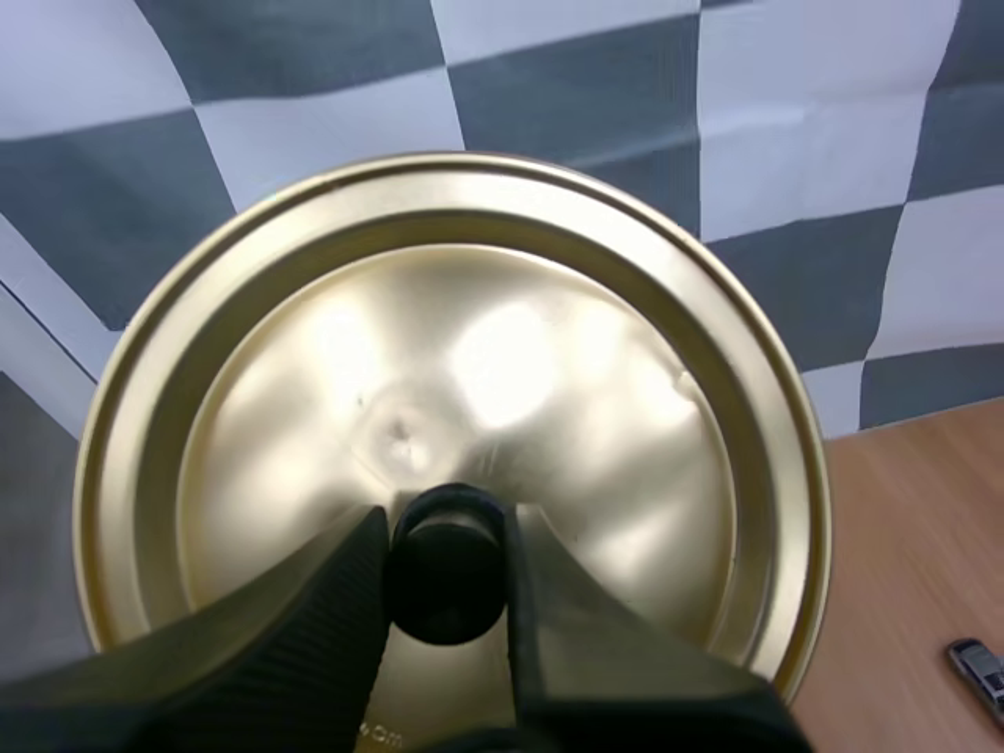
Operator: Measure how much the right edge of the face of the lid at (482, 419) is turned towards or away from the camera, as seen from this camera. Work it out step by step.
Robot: Normal (right, down, forward): (-0.04, -0.06, -1.00)
Result: 4° towards
